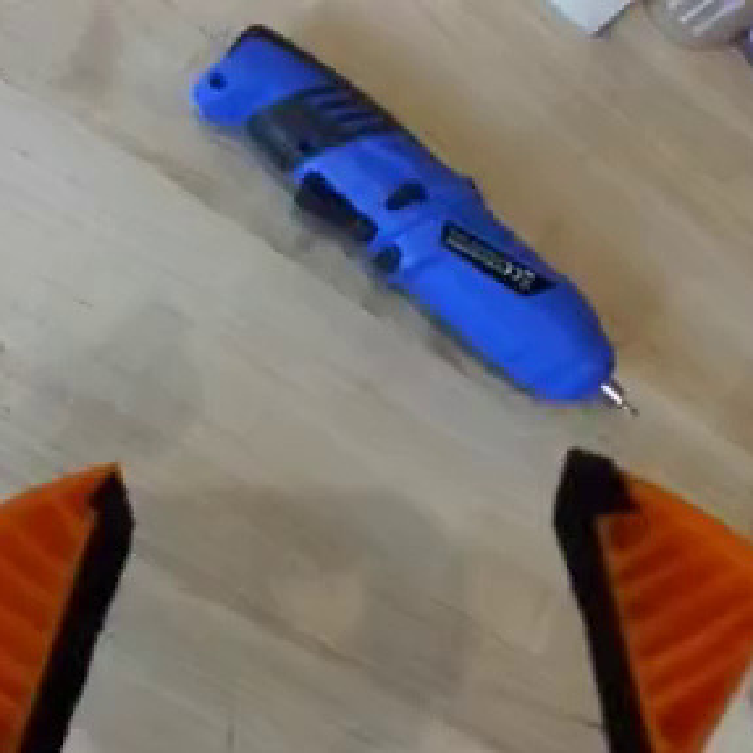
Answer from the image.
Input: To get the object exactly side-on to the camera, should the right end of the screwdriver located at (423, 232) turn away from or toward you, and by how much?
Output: Turn it 5° toward me
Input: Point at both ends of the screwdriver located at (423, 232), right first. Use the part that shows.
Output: (620, 407) and (218, 49)
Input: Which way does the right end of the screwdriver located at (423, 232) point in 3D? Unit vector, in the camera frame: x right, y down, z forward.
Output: (0.75, 0.64, 0.13)
